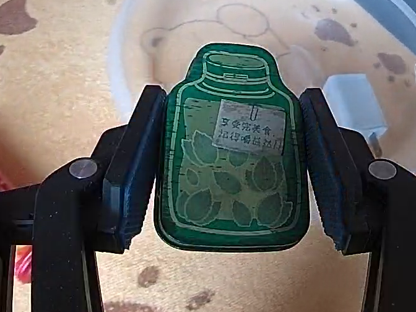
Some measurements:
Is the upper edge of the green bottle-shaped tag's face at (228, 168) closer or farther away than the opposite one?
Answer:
farther away
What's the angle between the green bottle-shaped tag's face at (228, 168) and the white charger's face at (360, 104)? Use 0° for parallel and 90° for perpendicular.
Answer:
10 degrees
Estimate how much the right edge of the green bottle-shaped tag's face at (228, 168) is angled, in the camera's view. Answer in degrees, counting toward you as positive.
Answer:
-6
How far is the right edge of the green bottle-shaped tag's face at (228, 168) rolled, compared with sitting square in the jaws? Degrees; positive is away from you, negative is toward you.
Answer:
6
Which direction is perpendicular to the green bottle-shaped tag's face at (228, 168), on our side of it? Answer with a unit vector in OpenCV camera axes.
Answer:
[0.06, -0.30, -0.95]
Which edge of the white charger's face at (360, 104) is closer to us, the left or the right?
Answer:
left
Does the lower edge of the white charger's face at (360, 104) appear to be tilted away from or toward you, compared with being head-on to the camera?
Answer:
toward
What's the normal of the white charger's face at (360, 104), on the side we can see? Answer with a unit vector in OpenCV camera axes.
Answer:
[0.09, -0.47, -0.88]
